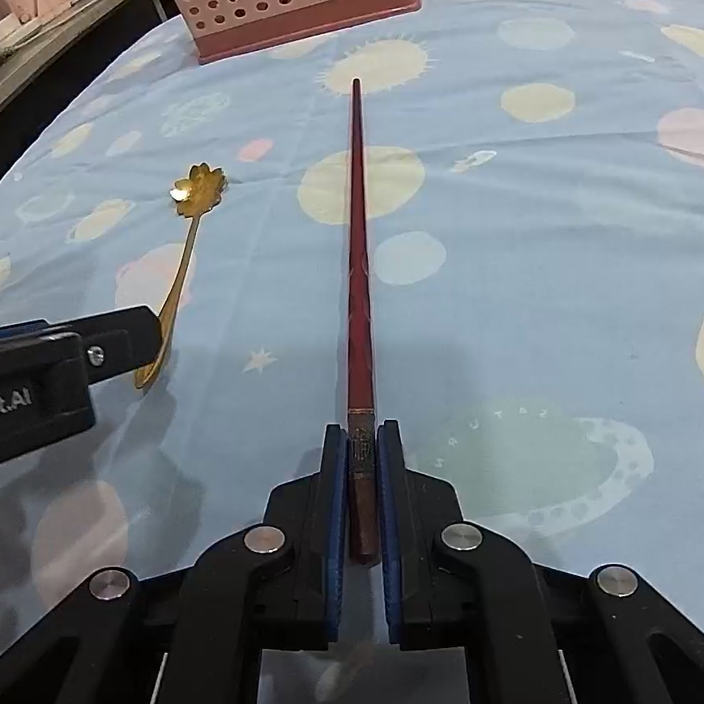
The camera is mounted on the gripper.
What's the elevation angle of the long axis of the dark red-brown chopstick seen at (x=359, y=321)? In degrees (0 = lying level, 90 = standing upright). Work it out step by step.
Ends: upper (x=356, y=78); lower (x=363, y=564)
Axis, lower to upper (right, down, forward): x=0.00, y=-0.80, z=0.59
Up: x=-0.27, y=-0.54, z=-0.80
Result: 3 deg
